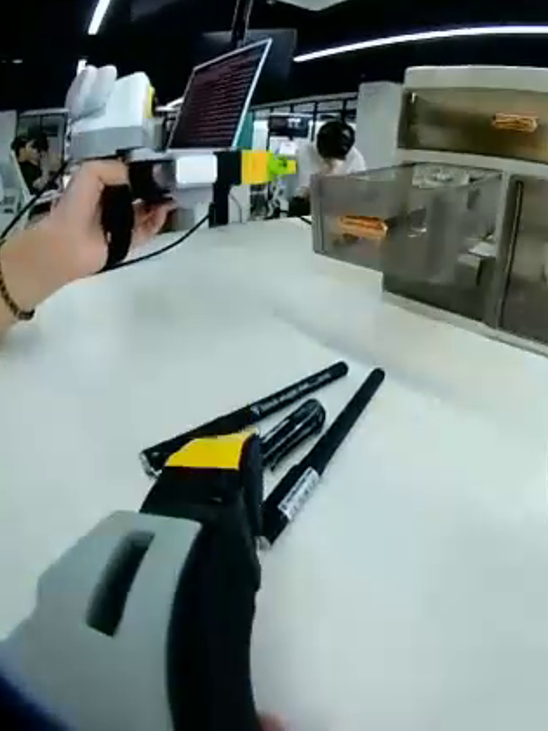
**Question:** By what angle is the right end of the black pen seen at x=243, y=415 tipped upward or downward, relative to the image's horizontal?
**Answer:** up by 24 deg

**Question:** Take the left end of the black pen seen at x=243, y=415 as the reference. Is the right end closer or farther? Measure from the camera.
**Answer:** farther

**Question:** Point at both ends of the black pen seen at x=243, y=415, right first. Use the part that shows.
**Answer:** x=347, y=367 and x=140, y=459

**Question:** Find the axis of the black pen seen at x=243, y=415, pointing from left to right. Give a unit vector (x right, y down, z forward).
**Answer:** (0.81, -0.32, 0.50)

